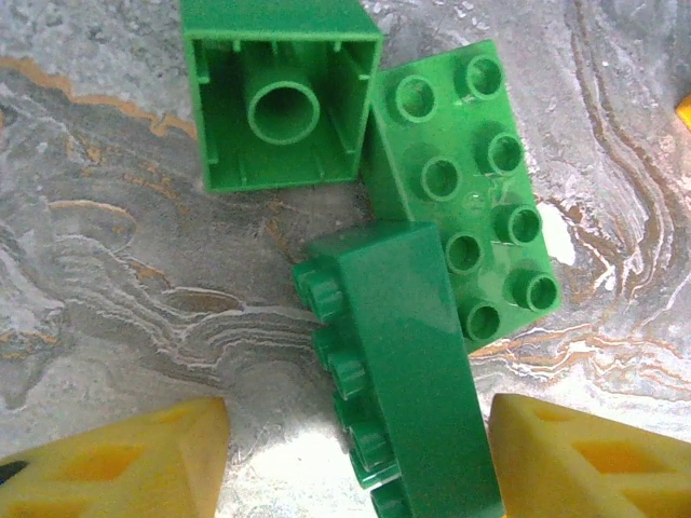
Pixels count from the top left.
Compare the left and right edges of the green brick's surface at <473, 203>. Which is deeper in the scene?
The right edge.

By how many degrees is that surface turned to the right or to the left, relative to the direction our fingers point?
19° to the right.

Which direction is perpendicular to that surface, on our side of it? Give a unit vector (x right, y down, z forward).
x=0.28, y=0.08, z=-0.96

